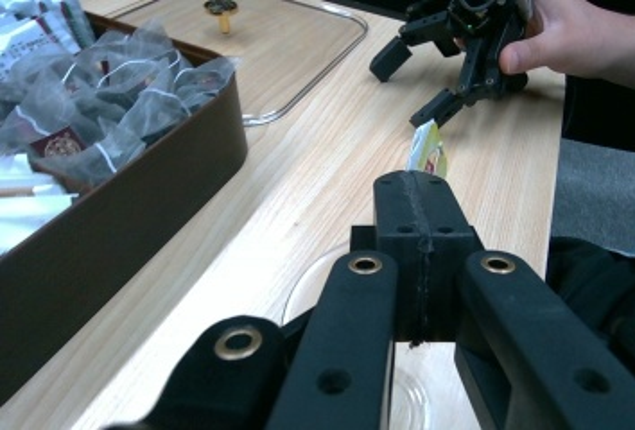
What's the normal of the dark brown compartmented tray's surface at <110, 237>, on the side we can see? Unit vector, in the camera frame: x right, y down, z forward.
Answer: (0.88, 0.35, -0.32)
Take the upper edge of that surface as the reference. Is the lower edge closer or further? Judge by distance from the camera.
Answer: Further.
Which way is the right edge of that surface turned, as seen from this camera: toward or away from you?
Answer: Away.
